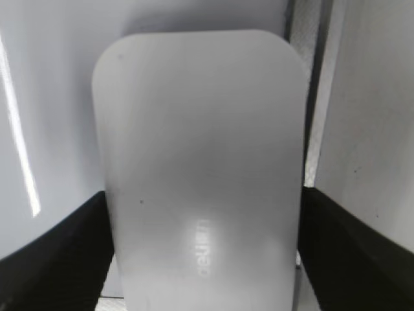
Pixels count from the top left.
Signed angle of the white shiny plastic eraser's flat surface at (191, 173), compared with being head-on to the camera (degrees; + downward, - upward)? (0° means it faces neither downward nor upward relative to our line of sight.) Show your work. Normal (right, down, forward): [-0.03, 0.33, -0.94]
Result: 22
